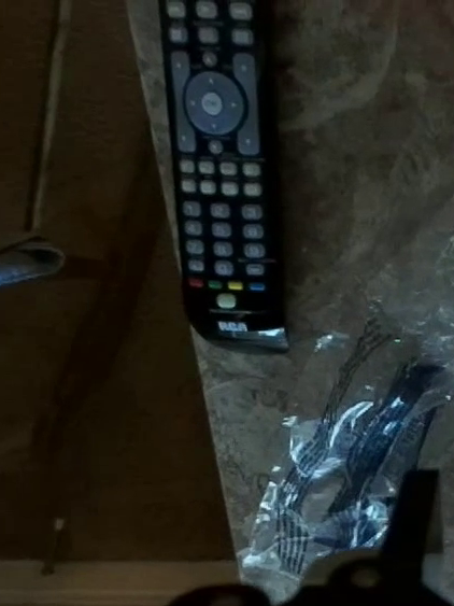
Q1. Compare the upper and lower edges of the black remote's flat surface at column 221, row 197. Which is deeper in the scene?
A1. The lower edge.

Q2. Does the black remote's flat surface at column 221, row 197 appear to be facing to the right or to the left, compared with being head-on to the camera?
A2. To the left.

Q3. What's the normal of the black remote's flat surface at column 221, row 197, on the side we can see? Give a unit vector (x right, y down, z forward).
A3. x=-0.41, y=0.24, z=-0.88

